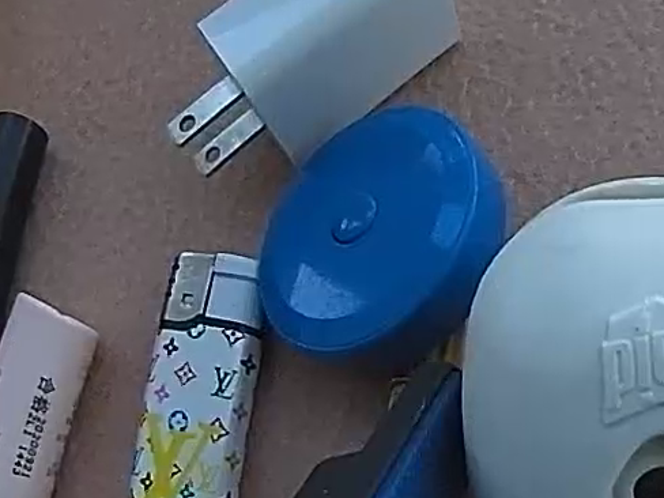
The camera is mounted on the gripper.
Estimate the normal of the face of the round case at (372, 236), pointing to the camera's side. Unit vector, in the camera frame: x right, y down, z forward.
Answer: (-0.58, -0.42, -0.70)
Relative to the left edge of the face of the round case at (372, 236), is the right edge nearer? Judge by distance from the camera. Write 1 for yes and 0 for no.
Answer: 1
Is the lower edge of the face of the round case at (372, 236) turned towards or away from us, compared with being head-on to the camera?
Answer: towards
